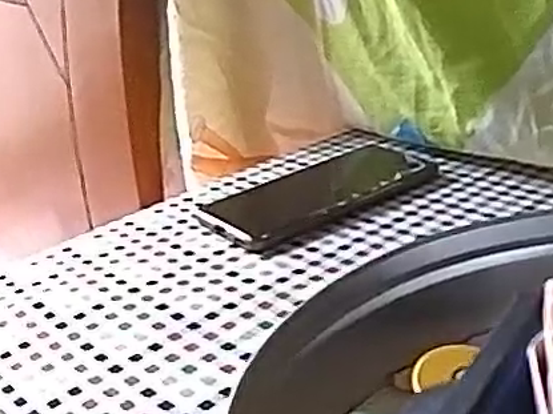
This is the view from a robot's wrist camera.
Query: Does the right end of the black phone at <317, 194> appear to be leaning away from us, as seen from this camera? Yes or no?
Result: yes
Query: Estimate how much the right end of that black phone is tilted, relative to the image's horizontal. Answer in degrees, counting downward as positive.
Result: -20
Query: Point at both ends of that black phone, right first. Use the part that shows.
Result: <433, 153> and <203, 237>
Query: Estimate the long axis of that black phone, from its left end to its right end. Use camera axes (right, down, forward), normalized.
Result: (0.85, -0.30, 0.44)
